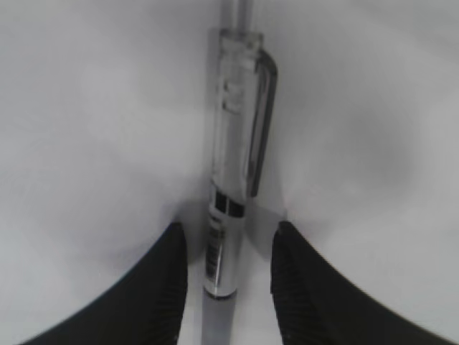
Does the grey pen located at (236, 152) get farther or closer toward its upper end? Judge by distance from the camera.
closer
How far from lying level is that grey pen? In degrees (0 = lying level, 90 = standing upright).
5 deg
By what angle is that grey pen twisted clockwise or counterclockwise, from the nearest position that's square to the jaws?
clockwise by 6 deg
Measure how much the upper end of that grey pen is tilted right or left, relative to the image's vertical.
right by 7 deg
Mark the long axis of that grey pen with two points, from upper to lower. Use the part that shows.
(254, 1) and (219, 300)
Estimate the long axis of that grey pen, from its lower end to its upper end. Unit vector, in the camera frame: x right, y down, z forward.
[0.10, -0.91, -0.39]
